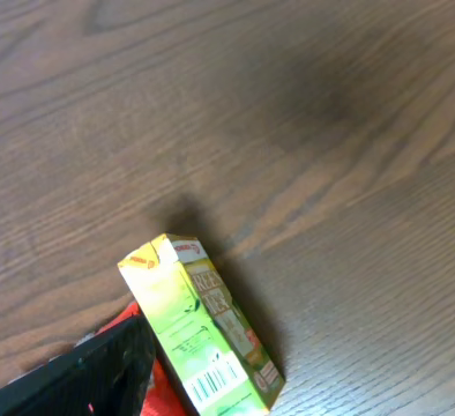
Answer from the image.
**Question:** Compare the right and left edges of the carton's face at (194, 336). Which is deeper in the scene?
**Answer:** the left edge

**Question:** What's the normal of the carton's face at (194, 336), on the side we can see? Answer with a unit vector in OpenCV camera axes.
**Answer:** [-0.32, -0.14, -0.94]

